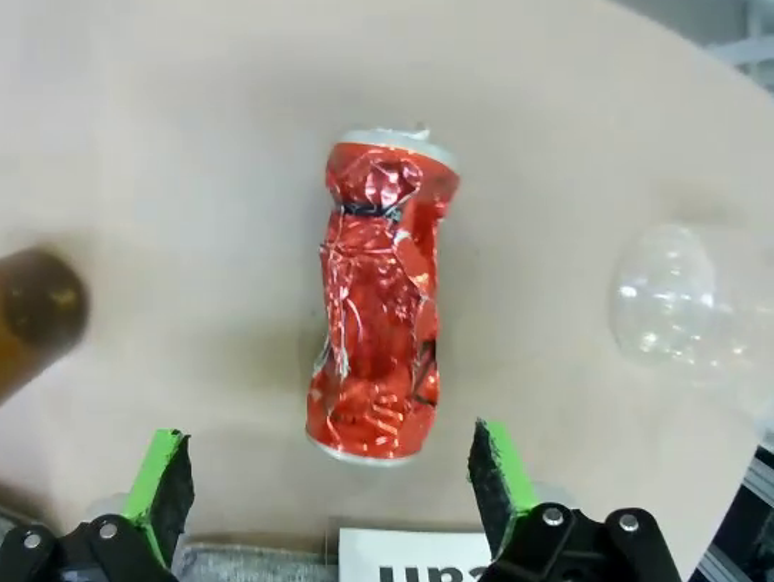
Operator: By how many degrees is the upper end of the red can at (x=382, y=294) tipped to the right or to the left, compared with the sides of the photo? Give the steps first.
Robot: Ends: upper (x=392, y=128); lower (x=367, y=459)
Result: right by 4°
